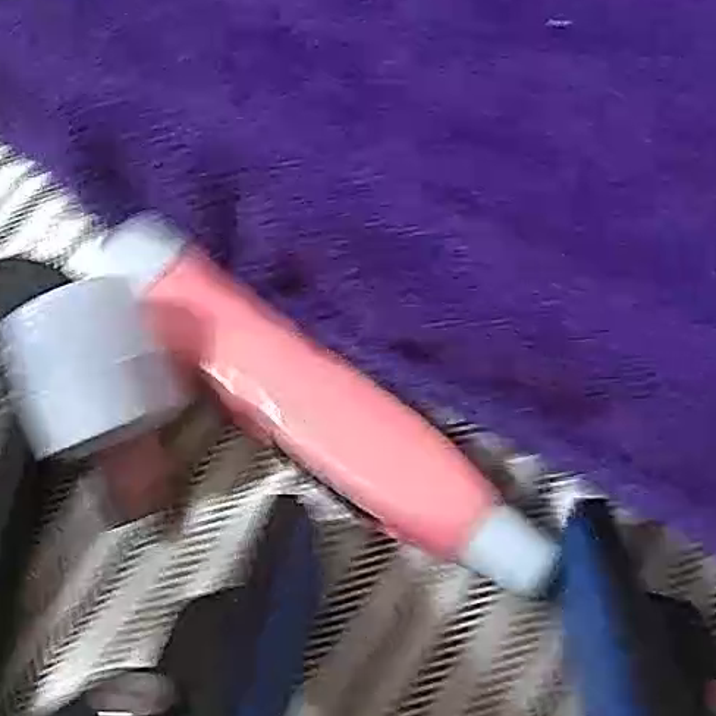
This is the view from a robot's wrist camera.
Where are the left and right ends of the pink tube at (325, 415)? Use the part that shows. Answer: (111, 234) and (546, 587)
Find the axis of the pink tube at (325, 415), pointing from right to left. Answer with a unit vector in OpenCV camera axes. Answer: [-0.76, -0.59, 0.29]
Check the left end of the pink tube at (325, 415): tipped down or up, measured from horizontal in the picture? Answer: Up
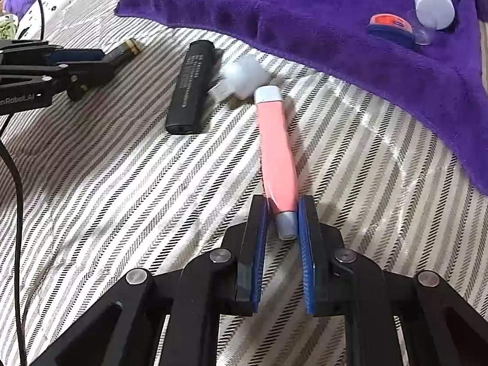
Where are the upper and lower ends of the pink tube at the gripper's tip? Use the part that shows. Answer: (266, 85) and (289, 239)
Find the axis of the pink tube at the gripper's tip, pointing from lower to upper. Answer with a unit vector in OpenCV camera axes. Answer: [-0.08, -0.91, 0.40]
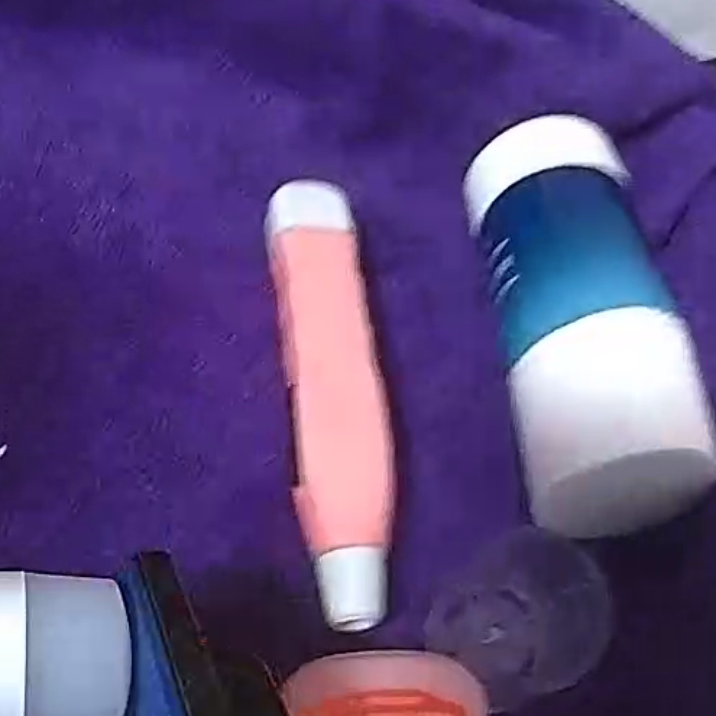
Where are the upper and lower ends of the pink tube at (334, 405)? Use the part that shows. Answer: (302, 181) and (352, 631)
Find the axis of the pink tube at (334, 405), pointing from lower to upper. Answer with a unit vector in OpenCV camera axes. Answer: [-0.13, -0.85, 0.50]
